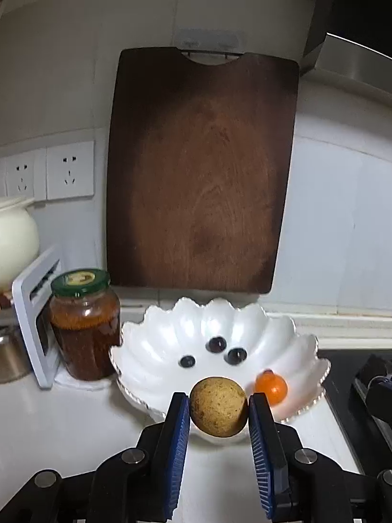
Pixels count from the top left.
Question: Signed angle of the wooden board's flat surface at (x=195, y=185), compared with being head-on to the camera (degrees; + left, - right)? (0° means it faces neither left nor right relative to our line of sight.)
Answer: 1

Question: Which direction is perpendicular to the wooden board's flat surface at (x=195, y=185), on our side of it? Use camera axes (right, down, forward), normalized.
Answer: x=-0.01, y=0.29, z=-0.96

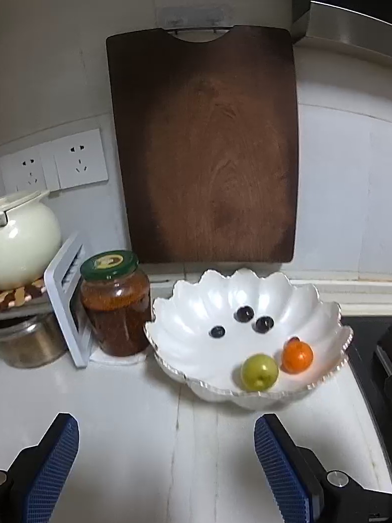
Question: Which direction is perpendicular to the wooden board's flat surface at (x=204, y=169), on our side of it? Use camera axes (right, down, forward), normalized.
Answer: x=-0.03, y=0.40, z=-0.92

